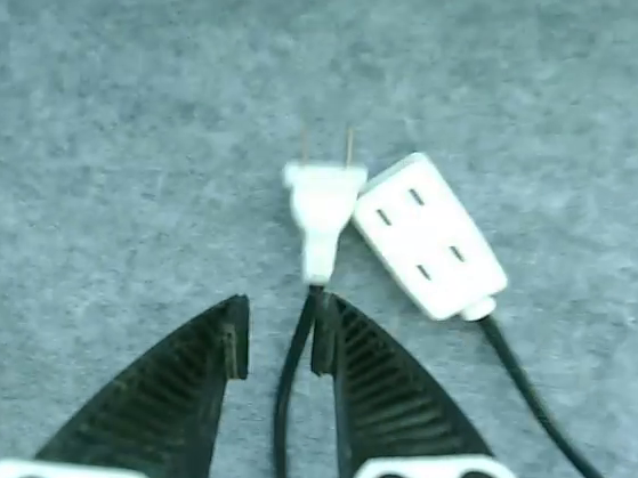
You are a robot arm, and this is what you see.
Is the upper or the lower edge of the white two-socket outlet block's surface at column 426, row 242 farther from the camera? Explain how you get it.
Normal (right, down, forward): [-0.04, 0.21, -0.98]
Result: The lower edge.
